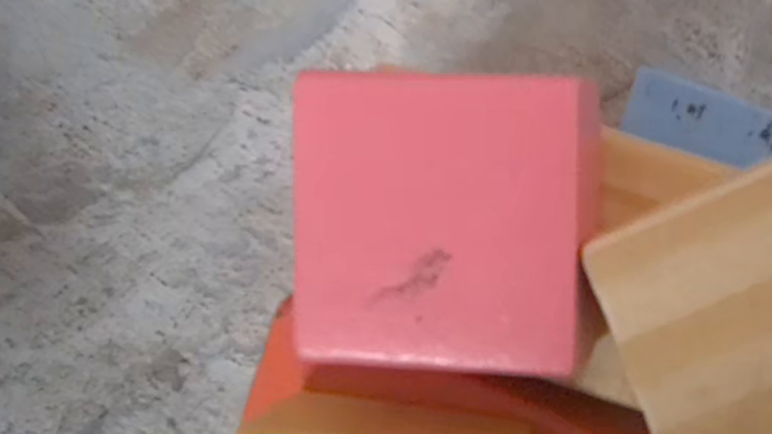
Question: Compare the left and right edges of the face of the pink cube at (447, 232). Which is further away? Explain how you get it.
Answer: Normal (right, down, forward): (-0.39, 0.07, -0.92)
Result: The left edge.

